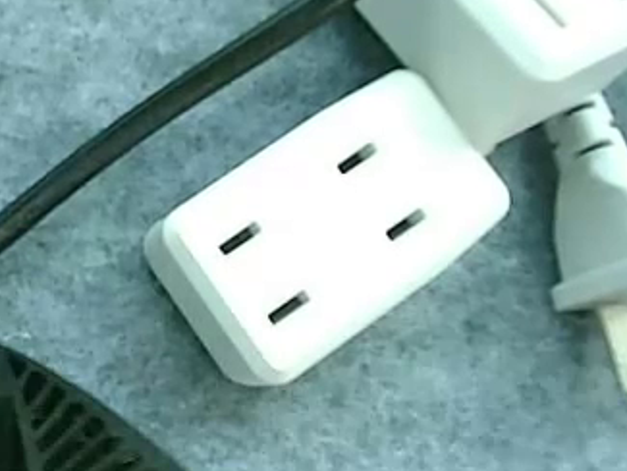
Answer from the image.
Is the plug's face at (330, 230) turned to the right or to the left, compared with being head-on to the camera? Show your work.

Normal (right, down, forward): x=0.38, y=-0.17, z=-0.91
Result: right

